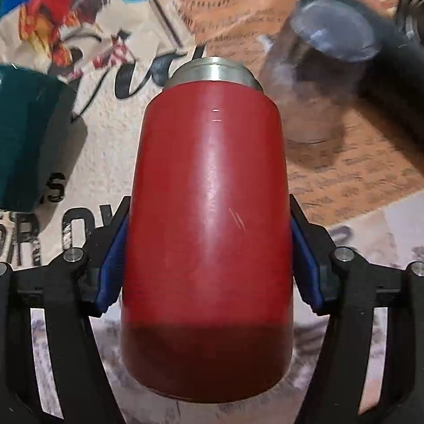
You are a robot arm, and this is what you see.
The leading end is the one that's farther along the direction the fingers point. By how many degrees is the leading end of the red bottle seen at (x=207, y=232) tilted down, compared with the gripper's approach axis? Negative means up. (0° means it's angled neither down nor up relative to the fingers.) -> -45
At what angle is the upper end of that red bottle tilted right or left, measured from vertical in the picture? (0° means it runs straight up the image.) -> right by 3°
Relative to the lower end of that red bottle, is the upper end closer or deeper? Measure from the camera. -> deeper
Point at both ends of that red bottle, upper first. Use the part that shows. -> (x=215, y=57) and (x=199, y=402)
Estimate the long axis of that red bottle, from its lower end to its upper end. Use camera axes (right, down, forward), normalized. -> [0.04, -0.97, 0.23]
